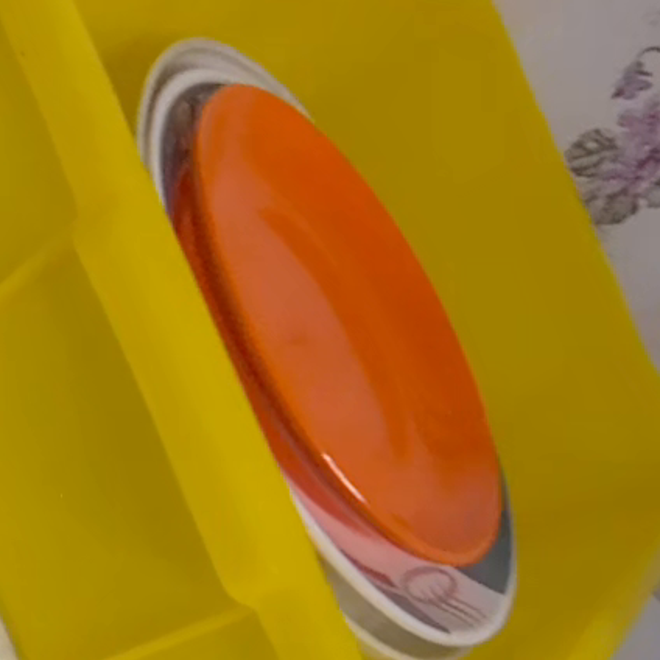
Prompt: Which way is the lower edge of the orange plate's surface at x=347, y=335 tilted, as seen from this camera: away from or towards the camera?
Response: Towards the camera

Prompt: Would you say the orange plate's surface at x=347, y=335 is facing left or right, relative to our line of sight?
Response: Right

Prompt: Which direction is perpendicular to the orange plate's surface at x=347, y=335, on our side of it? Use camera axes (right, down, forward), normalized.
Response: x=0.80, y=-0.48, z=-0.35

